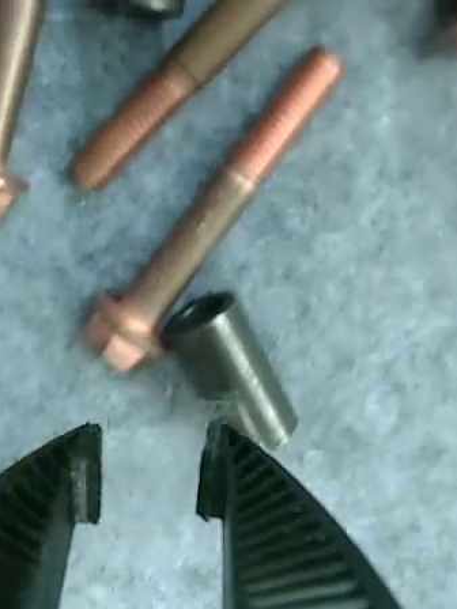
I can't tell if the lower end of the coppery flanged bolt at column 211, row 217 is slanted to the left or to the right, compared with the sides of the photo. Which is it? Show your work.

Ends: lower column 103, row 359; upper column 334, row 55
Result: To the left.

